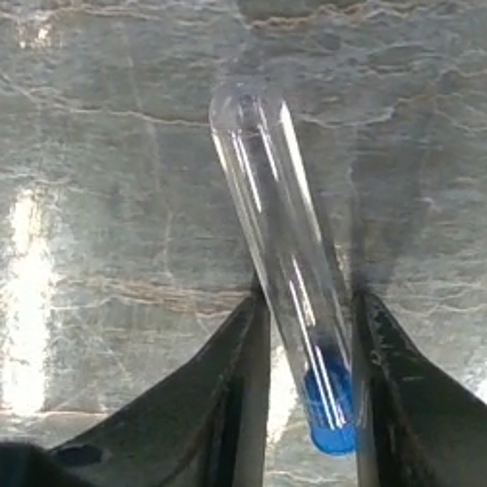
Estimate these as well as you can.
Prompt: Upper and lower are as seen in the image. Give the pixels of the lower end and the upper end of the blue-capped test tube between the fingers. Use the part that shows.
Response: (347,453) and (239,80)

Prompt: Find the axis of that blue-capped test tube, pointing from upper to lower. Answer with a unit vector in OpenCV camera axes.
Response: [0.26, 0.78, 0.57]

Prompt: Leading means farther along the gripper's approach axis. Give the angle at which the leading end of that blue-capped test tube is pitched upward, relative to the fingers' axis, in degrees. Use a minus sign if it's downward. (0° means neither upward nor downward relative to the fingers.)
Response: 75

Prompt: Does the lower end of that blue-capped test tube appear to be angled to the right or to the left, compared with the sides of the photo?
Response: To the right.

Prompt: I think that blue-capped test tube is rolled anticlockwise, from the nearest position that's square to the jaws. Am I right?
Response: Yes.

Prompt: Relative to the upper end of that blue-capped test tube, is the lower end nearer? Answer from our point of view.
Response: No.

